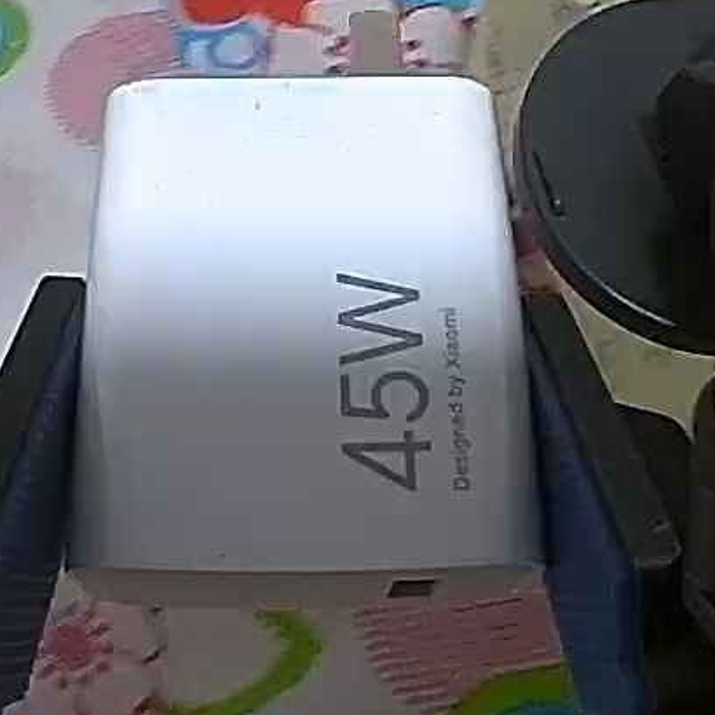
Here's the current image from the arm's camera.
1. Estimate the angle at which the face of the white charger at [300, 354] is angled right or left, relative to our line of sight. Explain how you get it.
Normal (right, down, forward): (0.04, -0.33, -0.94)
Result: 0°
